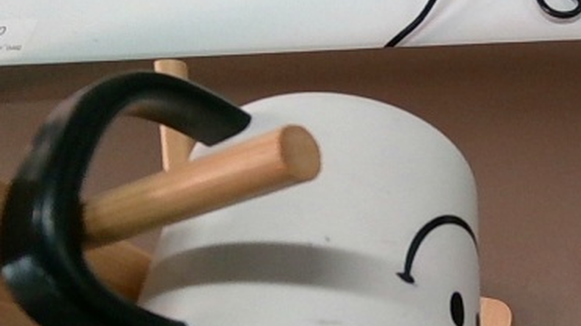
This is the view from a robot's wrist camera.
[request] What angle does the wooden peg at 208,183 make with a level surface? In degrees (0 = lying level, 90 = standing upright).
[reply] 21 deg
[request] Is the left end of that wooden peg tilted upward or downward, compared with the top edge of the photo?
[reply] down
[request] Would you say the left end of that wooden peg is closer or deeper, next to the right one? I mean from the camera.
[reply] deeper
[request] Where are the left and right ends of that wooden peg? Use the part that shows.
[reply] 80,230 and 319,144
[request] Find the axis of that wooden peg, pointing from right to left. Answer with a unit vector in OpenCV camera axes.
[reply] (-0.72, 0.27, 0.63)
